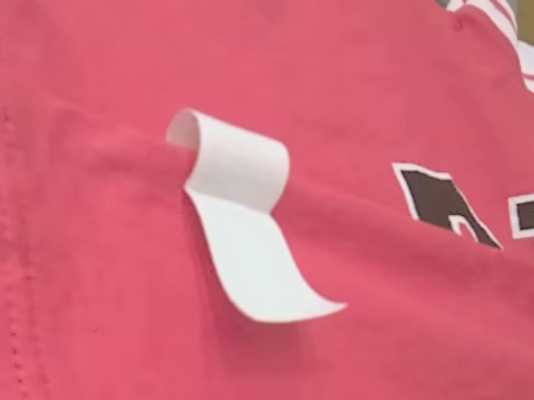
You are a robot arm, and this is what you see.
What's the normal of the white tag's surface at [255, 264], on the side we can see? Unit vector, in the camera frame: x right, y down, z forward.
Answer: x=0.59, y=-0.65, z=-0.48
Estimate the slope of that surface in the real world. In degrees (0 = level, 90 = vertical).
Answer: 9 degrees.
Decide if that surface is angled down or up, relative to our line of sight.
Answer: Up.
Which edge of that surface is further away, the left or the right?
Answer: Right.
